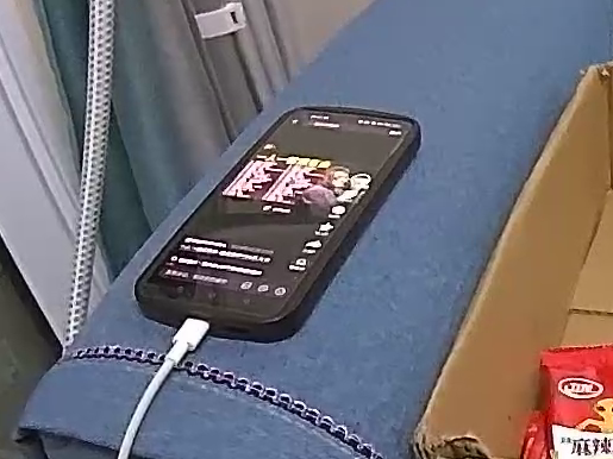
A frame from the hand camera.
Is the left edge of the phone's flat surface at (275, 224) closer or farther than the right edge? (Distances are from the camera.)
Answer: farther
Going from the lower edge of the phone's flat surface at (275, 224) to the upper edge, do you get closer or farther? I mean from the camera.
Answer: farther
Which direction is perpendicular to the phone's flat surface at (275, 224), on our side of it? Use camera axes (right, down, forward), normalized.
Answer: (-0.13, -0.80, -0.58)
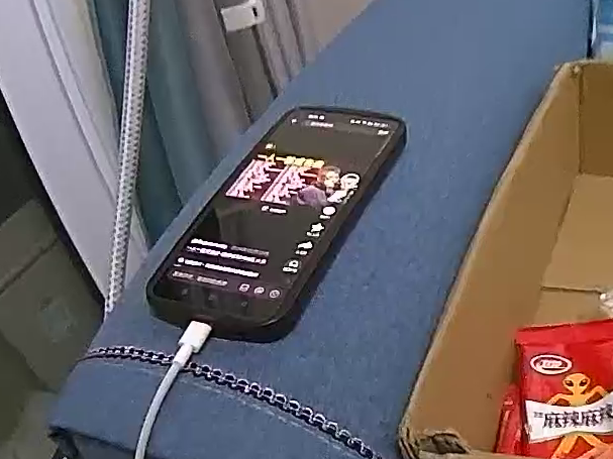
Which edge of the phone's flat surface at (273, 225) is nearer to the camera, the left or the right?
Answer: right
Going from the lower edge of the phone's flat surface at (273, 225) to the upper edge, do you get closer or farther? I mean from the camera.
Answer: farther
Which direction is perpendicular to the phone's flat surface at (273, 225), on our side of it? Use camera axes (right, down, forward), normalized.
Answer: (-0.15, -0.77, -0.62)
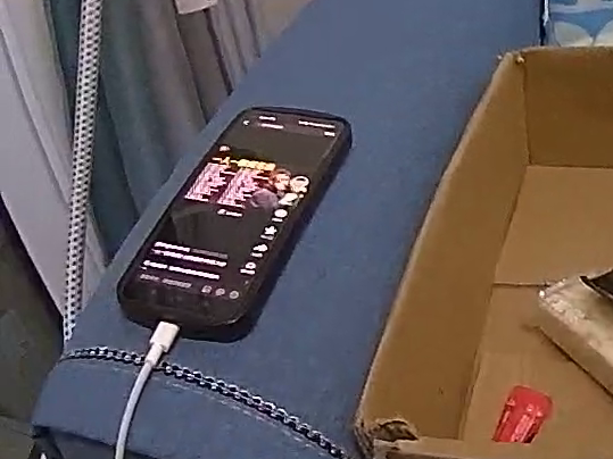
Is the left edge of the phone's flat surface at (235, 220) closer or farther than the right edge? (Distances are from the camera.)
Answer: farther
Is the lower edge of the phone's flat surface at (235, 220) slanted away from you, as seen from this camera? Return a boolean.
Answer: false
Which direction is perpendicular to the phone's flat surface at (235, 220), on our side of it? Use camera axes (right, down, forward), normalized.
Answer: (-0.14, -0.76, -0.63)
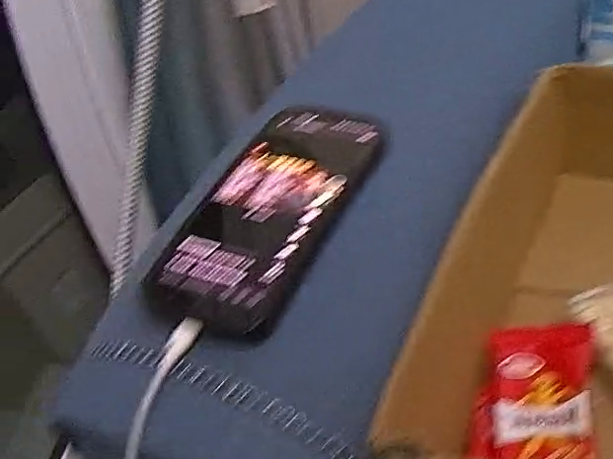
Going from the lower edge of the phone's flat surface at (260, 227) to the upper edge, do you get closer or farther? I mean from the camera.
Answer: farther
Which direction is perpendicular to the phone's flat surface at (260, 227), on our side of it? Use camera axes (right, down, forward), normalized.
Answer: (-0.13, -0.75, -0.65)
